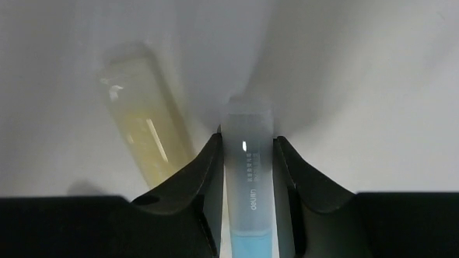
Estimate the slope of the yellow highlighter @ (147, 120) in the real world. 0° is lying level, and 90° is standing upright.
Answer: 3°
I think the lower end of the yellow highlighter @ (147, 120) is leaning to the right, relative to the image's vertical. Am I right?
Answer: yes
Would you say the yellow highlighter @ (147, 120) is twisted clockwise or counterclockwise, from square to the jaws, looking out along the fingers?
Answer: counterclockwise
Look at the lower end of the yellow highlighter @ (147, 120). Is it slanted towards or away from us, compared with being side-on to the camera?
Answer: away from us
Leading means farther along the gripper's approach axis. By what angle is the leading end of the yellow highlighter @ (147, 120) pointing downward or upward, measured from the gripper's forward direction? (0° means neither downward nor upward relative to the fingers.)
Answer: upward by 68°
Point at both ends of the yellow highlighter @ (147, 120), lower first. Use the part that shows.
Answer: (172, 178) and (122, 60)
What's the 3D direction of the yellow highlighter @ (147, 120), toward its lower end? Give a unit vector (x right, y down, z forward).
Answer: (0.23, 0.82, 0.52)
